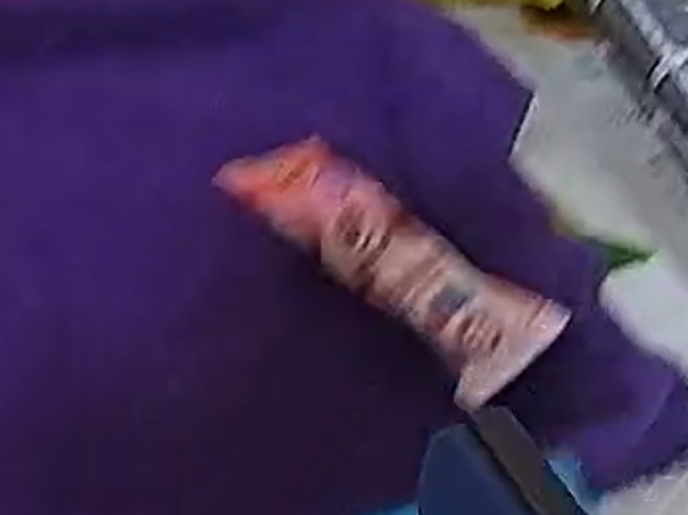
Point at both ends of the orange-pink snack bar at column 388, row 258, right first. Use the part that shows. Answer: column 533, row 373 and column 240, row 144
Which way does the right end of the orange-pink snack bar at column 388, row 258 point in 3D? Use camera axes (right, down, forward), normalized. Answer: x=0.71, y=0.56, z=-0.42
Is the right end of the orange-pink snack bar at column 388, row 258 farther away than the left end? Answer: no
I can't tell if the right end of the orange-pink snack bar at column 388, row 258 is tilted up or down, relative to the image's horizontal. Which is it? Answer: down
